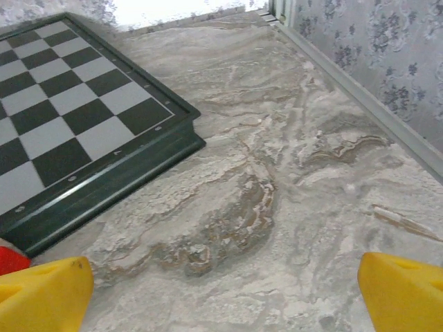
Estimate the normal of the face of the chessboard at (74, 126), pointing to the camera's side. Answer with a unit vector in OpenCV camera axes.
(-0.08, -0.63, -0.77)
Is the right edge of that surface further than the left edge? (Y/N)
N
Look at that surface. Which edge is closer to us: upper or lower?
lower
